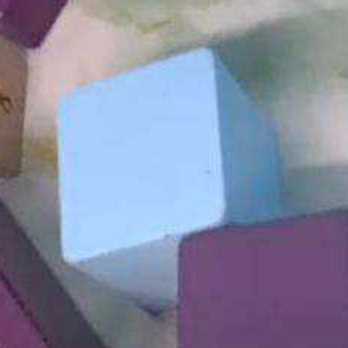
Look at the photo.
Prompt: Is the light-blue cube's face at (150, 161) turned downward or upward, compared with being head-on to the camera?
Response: Upward.

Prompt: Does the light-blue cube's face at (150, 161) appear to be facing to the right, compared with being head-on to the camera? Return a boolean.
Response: False

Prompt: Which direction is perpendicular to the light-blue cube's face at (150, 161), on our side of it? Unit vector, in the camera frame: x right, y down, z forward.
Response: [-0.38, -0.34, -0.86]

